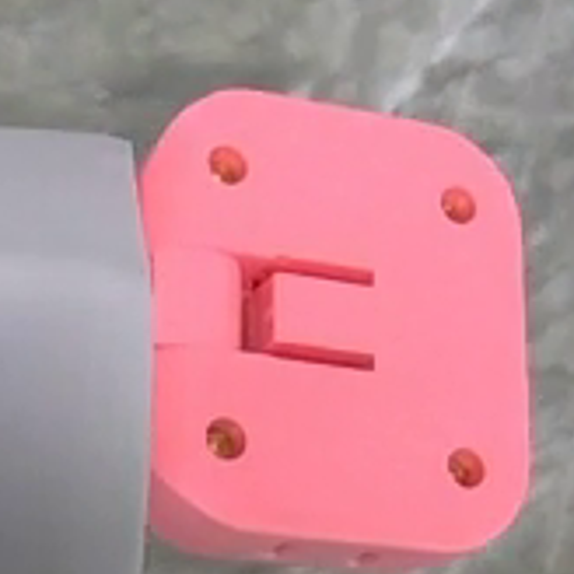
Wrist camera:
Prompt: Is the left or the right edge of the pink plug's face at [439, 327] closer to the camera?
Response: left

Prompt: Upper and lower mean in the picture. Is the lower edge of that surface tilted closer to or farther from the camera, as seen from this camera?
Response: closer

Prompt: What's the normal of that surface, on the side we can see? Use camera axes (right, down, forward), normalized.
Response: x=0.43, y=-0.40, z=-0.81

